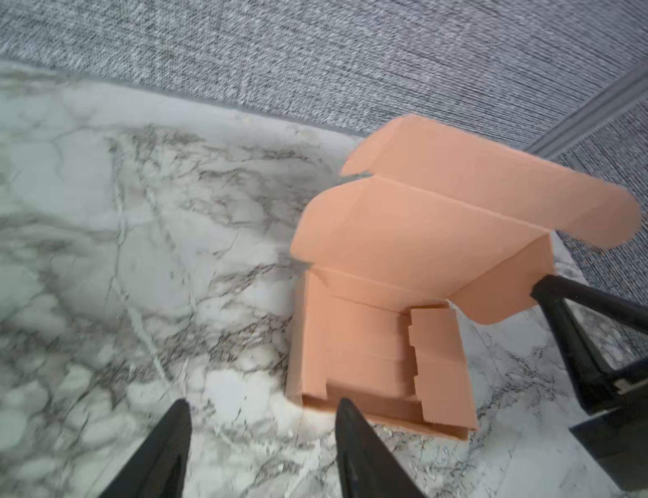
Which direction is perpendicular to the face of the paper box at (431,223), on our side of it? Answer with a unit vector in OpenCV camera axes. (0.04, 0.76, -0.65)
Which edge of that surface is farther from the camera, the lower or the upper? The lower edge
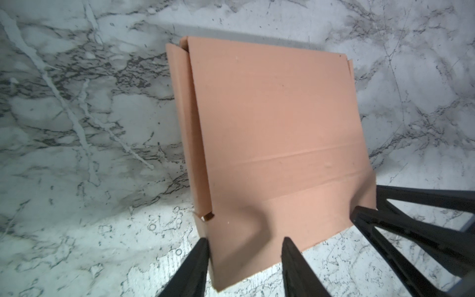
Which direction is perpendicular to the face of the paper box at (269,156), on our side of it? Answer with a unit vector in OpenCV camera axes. (0.34, -0.14, -0.93)
